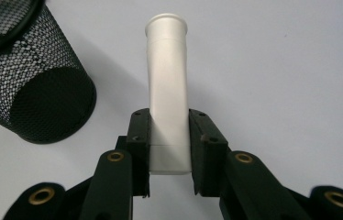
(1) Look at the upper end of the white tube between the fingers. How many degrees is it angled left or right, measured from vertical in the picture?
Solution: 0 degrees
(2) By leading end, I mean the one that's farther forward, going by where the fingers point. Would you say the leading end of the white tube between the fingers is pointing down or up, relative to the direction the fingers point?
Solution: up
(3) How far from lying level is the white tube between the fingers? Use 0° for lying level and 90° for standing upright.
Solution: 7 degrees
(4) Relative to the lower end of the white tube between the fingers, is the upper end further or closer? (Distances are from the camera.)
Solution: further
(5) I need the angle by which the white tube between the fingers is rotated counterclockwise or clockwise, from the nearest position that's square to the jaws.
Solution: 2 degrees clockwise
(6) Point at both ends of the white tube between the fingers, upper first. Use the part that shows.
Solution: [166, 13] and [168, 174]
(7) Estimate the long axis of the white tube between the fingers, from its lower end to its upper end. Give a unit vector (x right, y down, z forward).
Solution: (-0.01, -0.93, 0.36)
